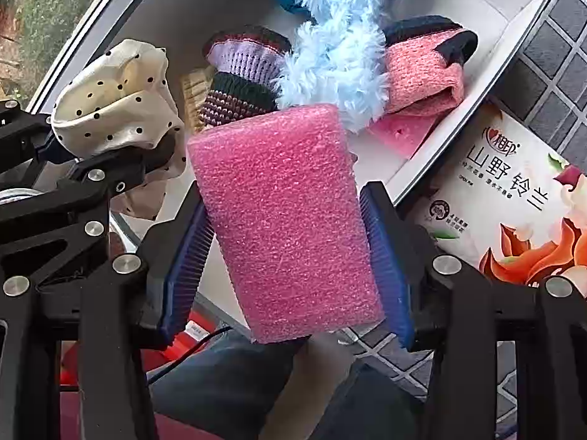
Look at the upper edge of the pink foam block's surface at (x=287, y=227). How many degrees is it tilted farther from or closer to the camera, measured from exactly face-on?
closer by 17°
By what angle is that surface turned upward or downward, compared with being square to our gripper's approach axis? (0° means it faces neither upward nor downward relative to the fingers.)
up by 18°
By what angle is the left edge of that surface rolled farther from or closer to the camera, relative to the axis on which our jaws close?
farther by 3°
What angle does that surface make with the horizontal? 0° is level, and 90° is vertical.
11°
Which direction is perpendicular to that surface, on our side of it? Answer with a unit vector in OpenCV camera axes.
x=-0.03, y=0.28, z=-0.96
